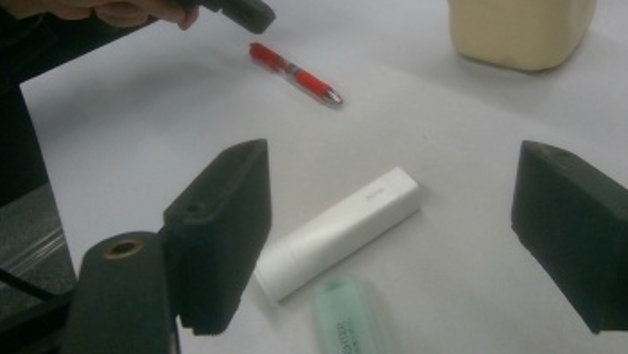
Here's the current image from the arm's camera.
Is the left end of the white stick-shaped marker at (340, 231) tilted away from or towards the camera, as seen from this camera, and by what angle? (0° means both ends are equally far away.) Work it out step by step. Ends: left (260, 286); right (415, 180)
Axis, right to left (right, down, forward): (-0.84, 0.52, -0.14)
Result: 8° towards
